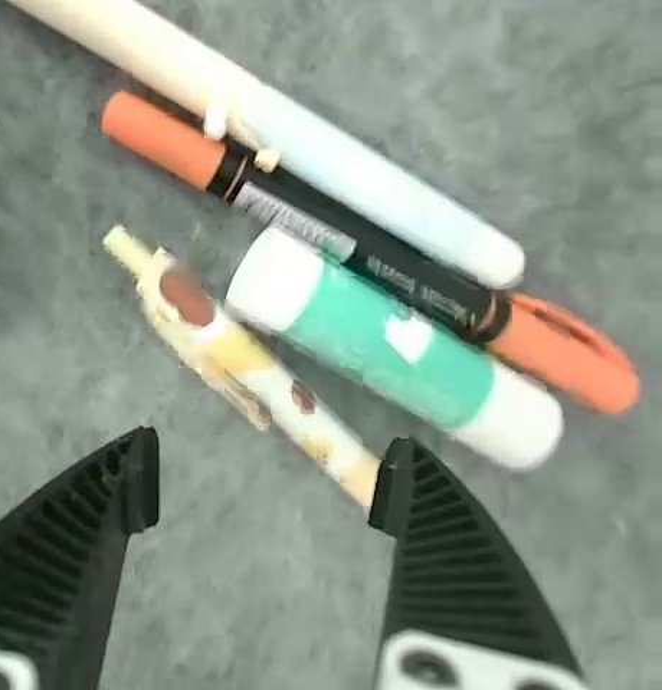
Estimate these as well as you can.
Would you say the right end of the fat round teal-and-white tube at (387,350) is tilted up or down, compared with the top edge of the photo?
Down.
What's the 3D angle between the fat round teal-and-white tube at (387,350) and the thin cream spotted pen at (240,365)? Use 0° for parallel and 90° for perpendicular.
14 degrees.
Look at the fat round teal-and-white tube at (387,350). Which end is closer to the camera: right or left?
Left.
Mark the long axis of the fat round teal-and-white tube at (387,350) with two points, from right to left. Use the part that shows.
(556,447) and (239,264)
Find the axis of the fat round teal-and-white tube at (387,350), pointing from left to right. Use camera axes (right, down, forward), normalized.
x=0.82, y=0.47, z=0.33
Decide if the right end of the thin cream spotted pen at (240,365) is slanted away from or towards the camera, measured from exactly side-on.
Away.
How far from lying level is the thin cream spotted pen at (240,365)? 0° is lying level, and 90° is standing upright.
7 degrees.
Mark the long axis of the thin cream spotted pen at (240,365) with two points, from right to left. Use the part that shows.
(383,496) and (103,238)
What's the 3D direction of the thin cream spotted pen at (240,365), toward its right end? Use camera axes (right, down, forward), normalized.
x=0.70, y=0.67, z=0.24
